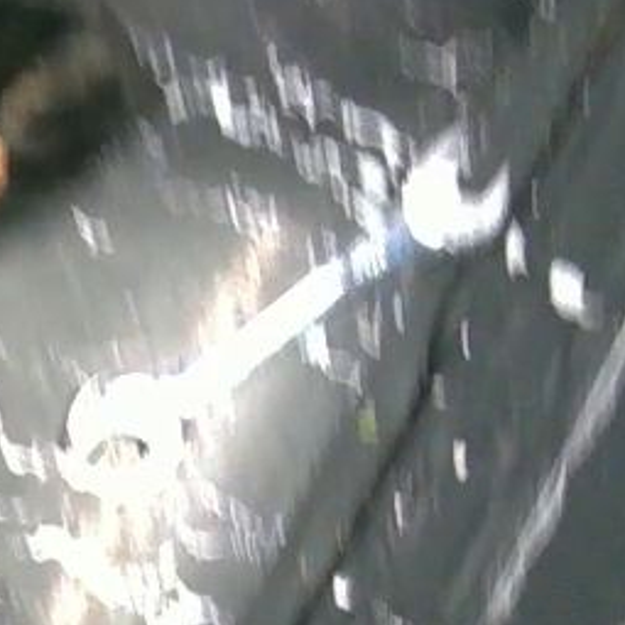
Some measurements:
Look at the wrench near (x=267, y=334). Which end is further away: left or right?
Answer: Right
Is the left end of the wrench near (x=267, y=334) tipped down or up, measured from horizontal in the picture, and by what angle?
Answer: Down by 34 degrees
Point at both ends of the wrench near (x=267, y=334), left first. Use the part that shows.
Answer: (x=62, y=475) and (x=503, y=171)
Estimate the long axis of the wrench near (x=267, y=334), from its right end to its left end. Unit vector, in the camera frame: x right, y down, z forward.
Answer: x=-0.73, y=0.52, z=-0.45
